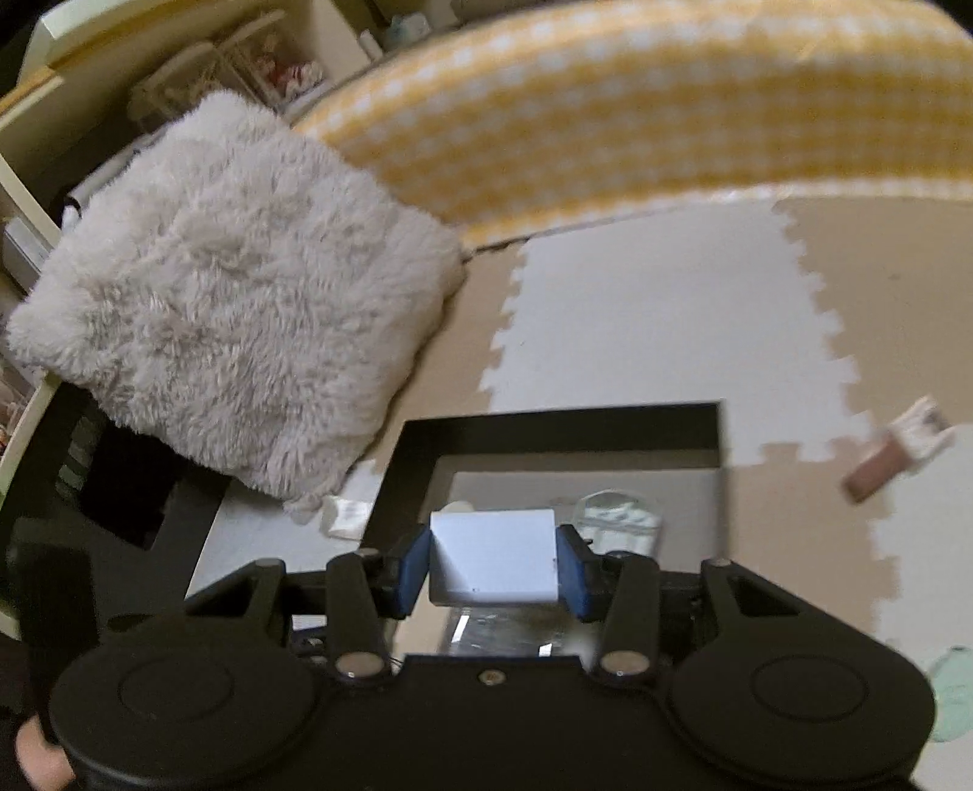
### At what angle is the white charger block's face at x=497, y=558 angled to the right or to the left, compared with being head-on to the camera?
6 degrees left

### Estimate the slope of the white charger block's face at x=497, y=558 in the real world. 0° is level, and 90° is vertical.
23 degrees

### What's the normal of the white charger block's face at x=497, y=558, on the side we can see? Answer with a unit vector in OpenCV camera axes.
(-0.12, -0.46, -0.88)

